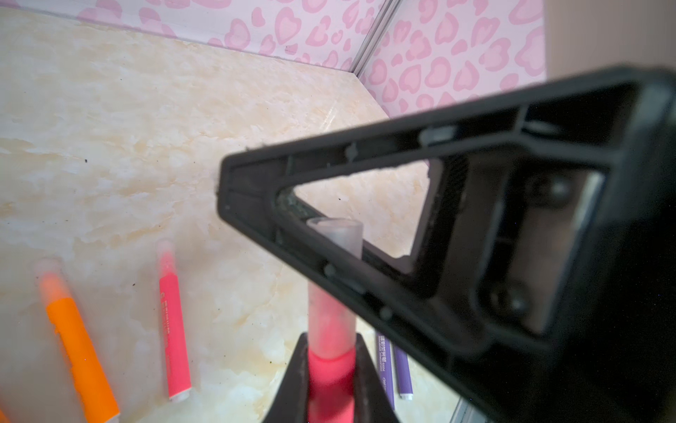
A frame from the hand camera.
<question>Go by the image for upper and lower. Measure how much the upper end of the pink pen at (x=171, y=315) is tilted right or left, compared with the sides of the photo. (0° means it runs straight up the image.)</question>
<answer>6 deg left</answer>
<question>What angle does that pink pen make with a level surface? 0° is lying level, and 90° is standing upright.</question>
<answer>3 deg</answer>
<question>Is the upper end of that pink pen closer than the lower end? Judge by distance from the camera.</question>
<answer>No</answer>
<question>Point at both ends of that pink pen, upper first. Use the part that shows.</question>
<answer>(x=164, y=239) and (x=180, y=401)</answer>
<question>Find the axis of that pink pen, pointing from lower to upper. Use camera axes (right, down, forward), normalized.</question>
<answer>x=-0.41, y=-0.80, z=0.43</answer>
